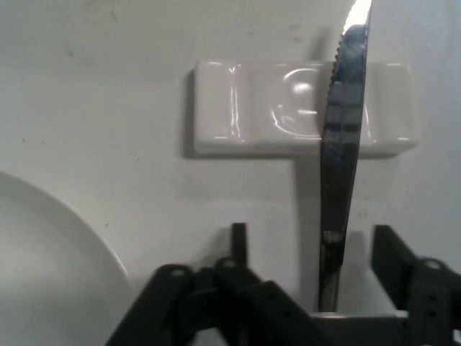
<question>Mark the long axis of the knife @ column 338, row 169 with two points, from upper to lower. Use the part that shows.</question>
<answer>column 353, row 24 and column 326, row 311</answer>
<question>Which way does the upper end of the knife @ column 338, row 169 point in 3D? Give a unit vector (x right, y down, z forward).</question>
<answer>x=0.07, y=-0.99, z=-0.09</answer>
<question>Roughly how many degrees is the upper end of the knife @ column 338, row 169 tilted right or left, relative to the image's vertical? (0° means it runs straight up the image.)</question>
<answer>5° right.</answer>
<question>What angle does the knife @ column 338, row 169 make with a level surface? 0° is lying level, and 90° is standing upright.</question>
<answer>12°.</answer>
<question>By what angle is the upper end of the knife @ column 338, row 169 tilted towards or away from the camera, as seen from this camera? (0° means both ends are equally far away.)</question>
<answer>4° towards.</answer>
